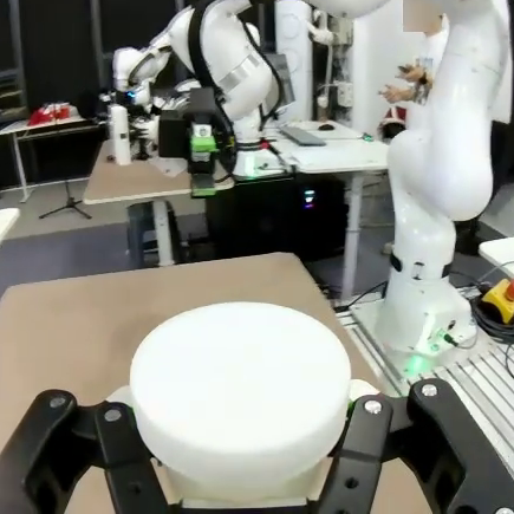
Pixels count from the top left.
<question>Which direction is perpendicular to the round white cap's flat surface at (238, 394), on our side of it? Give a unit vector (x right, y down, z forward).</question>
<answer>(-0.05, -0.81, -0.58)</answer>
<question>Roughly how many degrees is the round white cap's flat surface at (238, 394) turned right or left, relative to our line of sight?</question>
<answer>6° left</answer>
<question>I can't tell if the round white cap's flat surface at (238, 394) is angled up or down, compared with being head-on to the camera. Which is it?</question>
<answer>up</answer>
